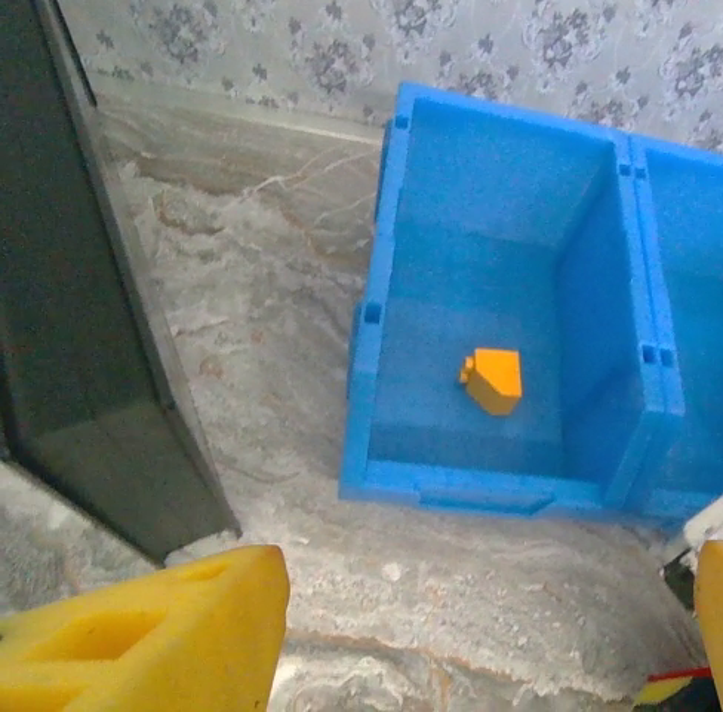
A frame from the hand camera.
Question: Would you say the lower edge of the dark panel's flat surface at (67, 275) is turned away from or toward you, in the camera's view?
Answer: Toward.

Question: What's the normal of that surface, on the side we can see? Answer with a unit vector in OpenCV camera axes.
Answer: [0.07, -0.46, -0.88]

